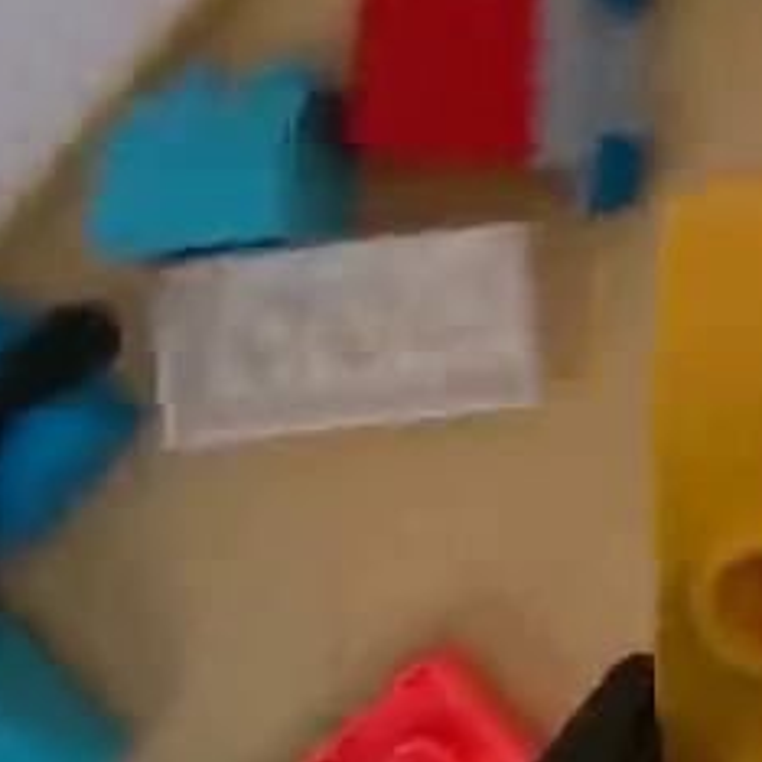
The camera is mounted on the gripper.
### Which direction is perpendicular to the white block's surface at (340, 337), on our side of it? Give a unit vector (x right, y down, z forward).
(-0.34, 0.09, -0.93)

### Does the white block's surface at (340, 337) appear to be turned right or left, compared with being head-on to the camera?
Left

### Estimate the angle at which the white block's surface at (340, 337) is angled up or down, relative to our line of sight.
Down by 4°

